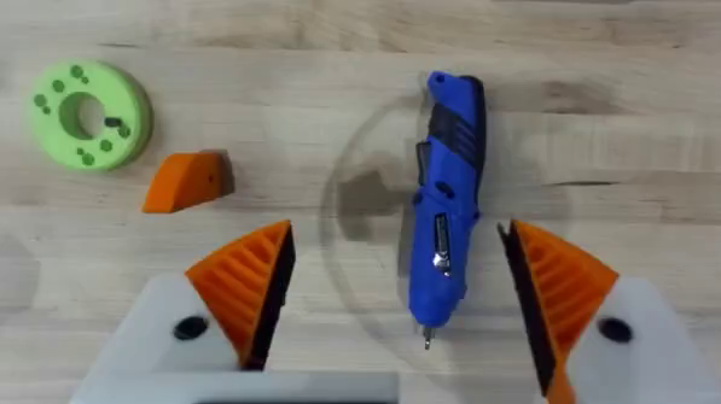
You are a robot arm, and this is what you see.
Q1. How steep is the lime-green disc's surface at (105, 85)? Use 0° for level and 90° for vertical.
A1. 0°

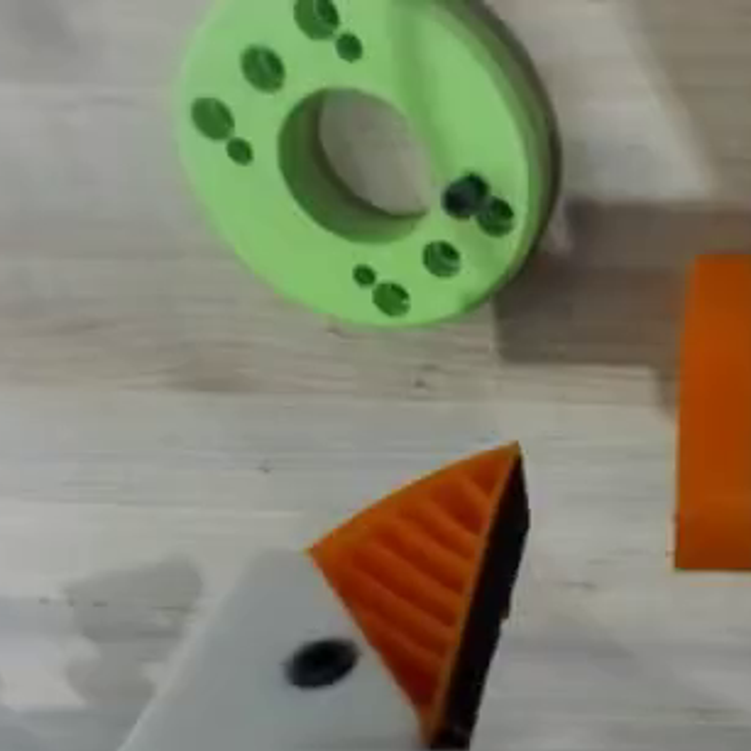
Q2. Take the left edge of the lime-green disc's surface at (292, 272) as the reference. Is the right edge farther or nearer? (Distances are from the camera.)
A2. nearer

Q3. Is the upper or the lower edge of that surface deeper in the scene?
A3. lower

